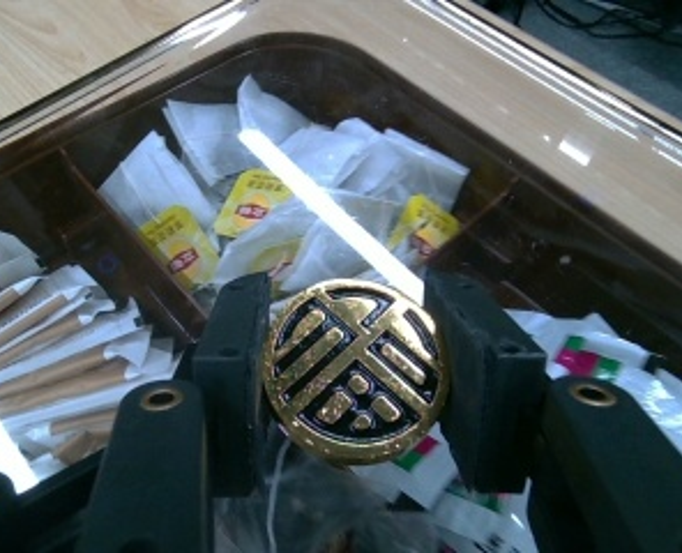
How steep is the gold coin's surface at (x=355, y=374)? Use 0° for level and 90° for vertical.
8°
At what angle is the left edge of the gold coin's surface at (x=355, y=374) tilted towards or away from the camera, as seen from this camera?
0°
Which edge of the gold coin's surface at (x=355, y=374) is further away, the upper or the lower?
upper
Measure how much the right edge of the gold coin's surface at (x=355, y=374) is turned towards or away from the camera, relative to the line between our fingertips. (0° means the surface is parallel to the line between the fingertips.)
towards by 6°
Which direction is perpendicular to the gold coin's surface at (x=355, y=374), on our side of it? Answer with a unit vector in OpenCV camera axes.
(-0.04, -0.51, -0.86)
